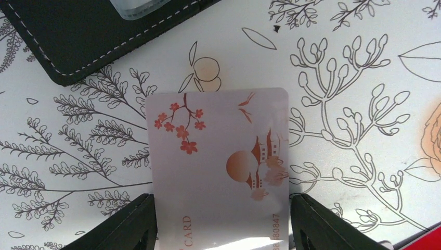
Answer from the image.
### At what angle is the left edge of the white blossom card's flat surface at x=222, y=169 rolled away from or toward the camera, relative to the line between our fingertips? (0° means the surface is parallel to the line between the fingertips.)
toward the camera by 1 degree

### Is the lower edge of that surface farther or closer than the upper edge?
farther

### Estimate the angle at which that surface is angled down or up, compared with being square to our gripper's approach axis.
up by 14 degrees

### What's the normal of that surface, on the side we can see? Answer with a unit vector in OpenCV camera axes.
x=0.00, y=0.18, z=-0.98

